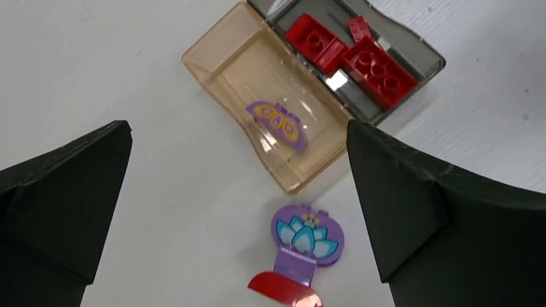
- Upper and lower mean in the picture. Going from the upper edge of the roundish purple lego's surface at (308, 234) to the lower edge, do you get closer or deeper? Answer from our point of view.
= Closer.
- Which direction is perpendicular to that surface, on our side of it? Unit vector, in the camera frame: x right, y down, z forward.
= x=-0.10, y=-0.36, z=-0.93
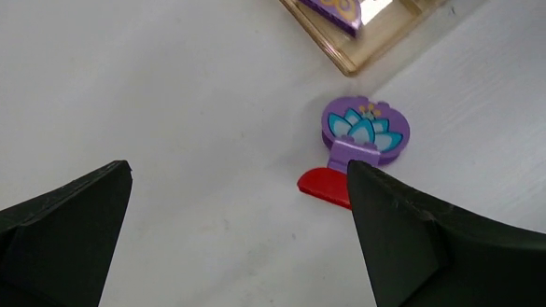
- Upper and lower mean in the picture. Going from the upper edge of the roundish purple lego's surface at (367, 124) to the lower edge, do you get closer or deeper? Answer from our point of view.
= Closer.
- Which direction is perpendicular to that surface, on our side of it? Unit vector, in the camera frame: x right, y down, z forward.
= x=-0.13, y=-0.24, z=-0.96
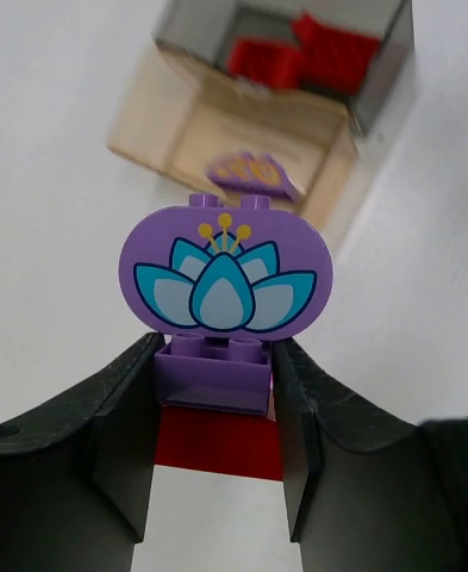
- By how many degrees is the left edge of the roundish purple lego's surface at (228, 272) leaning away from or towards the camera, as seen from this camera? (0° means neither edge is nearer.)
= 7 degrees away from the camera.
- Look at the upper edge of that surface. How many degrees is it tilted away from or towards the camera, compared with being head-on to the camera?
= 4 degrees towards the camera.
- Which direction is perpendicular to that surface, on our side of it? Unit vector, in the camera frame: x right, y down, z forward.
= x=-0.10, y=0.10, z=-0.99
